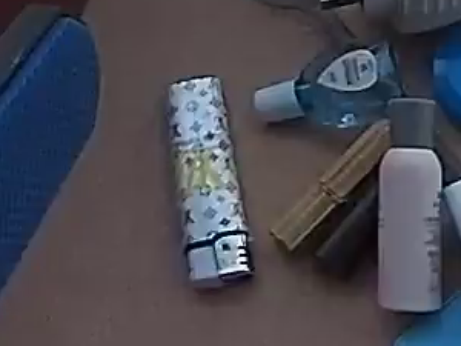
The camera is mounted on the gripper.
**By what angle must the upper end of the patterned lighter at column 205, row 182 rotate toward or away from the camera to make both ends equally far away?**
turn it 25 degrees toward the camera

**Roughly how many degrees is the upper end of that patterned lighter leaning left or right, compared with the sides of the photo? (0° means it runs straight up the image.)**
10 degrees left

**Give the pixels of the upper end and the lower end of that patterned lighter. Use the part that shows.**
column 189, row 76 and column 225, row 287

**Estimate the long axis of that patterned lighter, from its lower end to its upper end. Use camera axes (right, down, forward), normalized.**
(-0.14, -0.90, 0.42)

